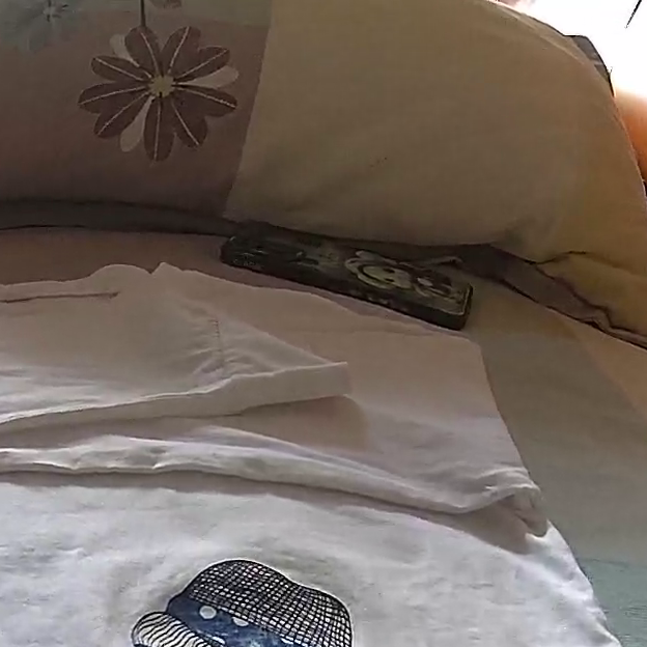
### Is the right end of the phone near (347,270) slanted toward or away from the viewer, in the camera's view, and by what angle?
7 degrees toward.

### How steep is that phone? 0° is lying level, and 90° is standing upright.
3 degrees.

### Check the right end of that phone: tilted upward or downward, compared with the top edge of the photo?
Down.

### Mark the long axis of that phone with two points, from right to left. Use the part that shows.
(470,310) and (223,240)

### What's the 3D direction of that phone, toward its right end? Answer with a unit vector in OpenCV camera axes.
x=0.96, y=0.25, z=-0.13

